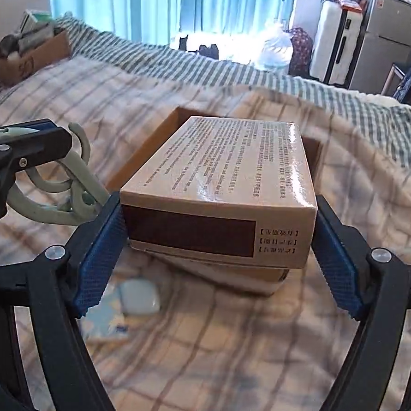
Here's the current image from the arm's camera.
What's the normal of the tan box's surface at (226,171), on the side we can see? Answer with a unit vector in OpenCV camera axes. [-0.03, -0.80, -0.60]
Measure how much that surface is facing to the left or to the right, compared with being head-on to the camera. 0°
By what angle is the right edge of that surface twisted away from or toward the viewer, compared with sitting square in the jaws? toward by 1°
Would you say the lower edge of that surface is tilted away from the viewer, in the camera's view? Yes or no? no
